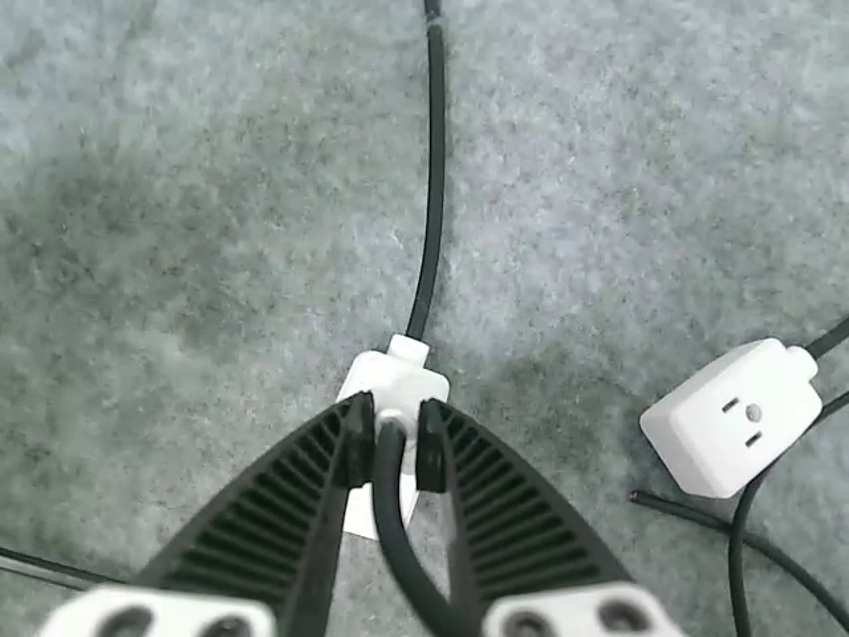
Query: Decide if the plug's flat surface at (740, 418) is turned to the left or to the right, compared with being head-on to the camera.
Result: right
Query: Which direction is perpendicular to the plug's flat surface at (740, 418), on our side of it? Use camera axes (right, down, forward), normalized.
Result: (0.13, -0.20, -0.97)
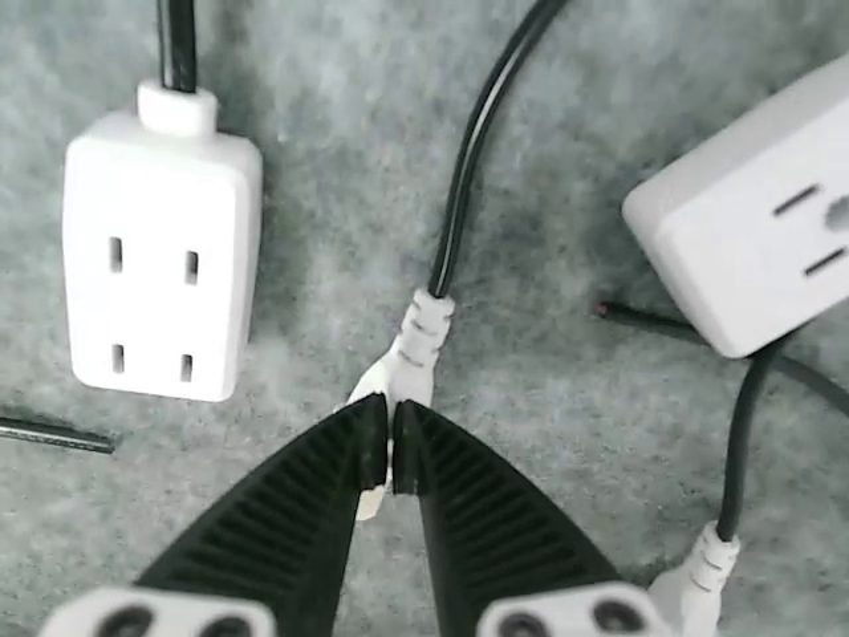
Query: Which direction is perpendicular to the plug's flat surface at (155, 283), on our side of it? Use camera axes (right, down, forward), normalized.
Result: (0.02, 0.51, -0.86)
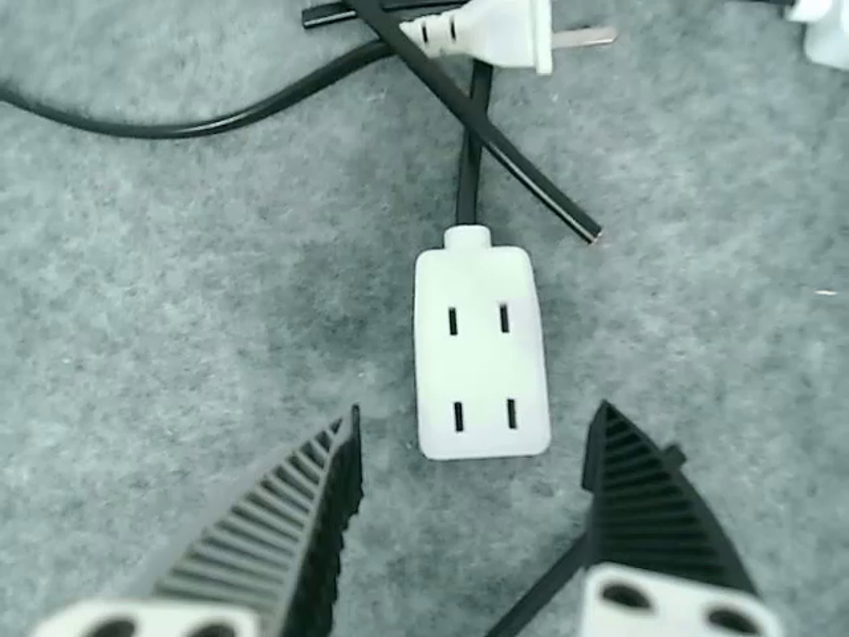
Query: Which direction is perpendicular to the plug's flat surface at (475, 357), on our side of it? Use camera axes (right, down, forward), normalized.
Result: (0.02, -0.16, -0.99)
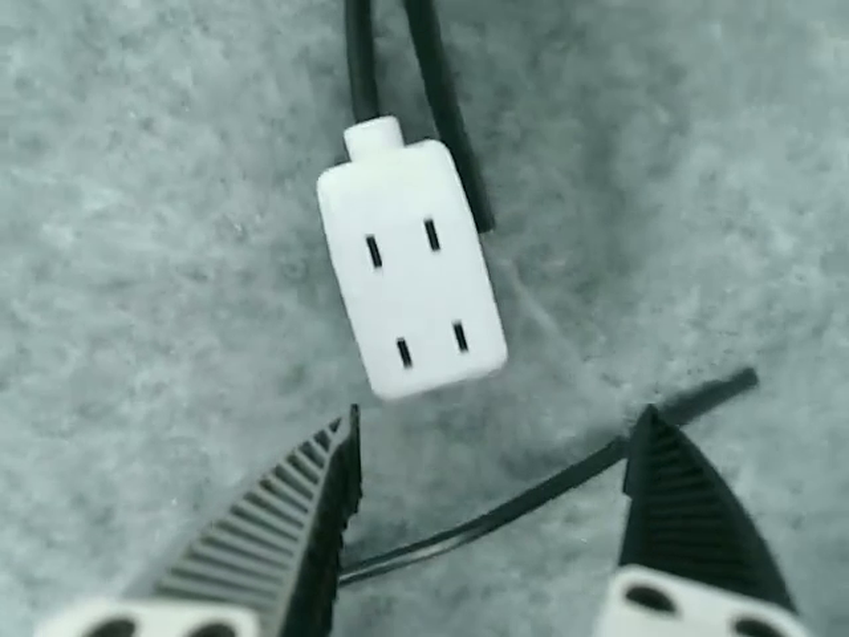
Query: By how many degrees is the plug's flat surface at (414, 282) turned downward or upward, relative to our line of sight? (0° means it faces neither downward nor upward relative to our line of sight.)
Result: down by 6 deg
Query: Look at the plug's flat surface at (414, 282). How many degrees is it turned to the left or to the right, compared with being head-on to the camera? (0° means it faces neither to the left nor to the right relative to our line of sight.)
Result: right by 1 deg
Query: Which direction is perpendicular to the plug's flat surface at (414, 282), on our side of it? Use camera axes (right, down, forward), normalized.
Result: (0.03, 0.16, -0.99)
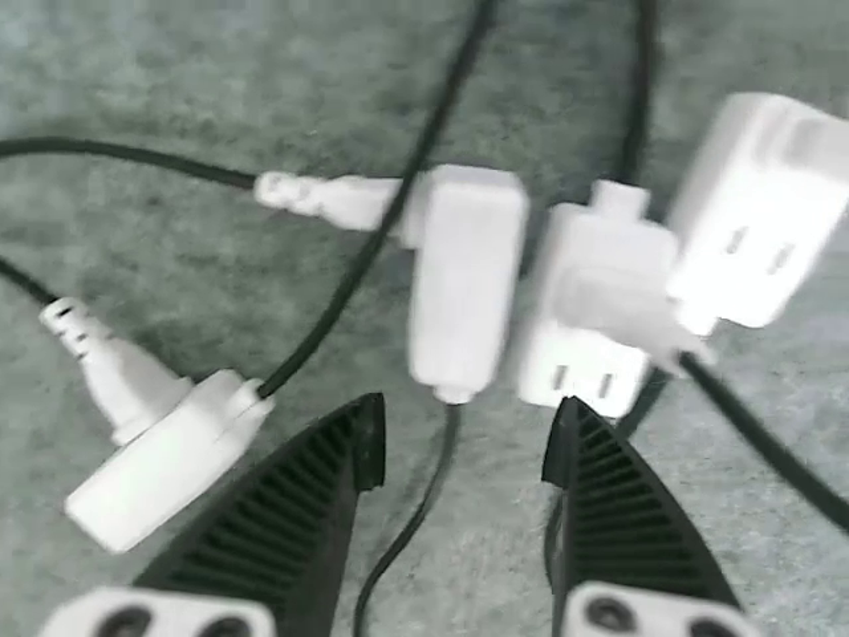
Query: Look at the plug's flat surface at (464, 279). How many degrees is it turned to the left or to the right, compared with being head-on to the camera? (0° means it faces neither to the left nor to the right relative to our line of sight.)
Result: left by 1 deg
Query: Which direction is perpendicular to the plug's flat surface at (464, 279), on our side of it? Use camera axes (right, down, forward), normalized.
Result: (-0.08, 0.40, -0.91)
